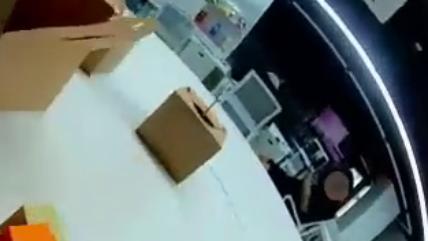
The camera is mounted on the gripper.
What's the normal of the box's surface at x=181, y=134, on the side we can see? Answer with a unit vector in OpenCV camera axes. (-0.13, 0.15, -0.98)
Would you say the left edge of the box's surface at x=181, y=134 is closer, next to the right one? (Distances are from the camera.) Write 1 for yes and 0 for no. 0
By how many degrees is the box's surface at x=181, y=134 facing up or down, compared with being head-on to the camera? 12 deg down
